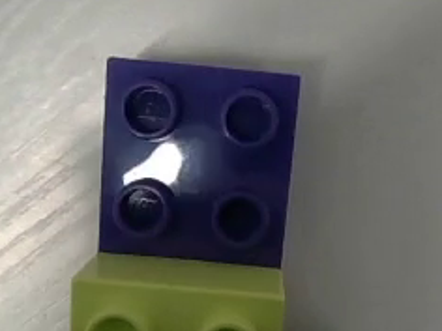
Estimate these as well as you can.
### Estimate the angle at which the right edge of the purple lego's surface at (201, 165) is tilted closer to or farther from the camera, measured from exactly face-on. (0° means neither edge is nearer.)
5° closer to the camera

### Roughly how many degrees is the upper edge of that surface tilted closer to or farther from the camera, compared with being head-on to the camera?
4° closer to the camera

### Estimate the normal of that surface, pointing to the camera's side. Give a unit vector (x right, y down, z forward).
[-0.05, 0.07, -1.00]

